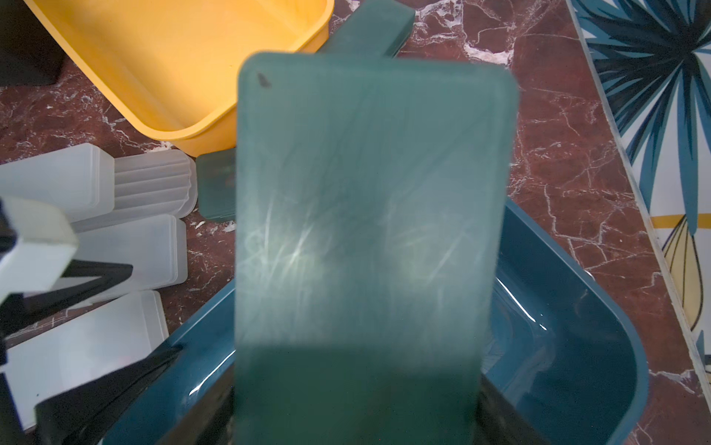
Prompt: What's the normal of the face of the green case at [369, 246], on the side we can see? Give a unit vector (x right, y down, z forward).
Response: x=0.00, y=0.12, z=-0.99

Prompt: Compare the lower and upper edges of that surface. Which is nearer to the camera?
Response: upper

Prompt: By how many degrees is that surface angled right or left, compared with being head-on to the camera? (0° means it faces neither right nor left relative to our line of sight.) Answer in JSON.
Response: {"direction": "right", "degrees": 3}

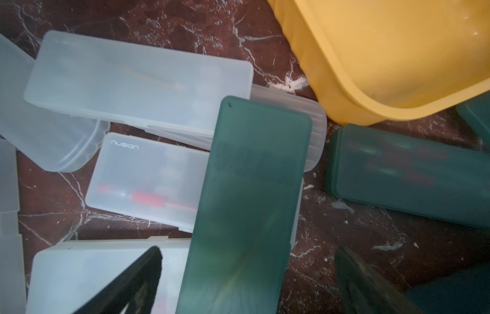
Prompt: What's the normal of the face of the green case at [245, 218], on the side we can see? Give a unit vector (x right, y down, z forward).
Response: x=-0.01, y=-0.03, z=-1.00

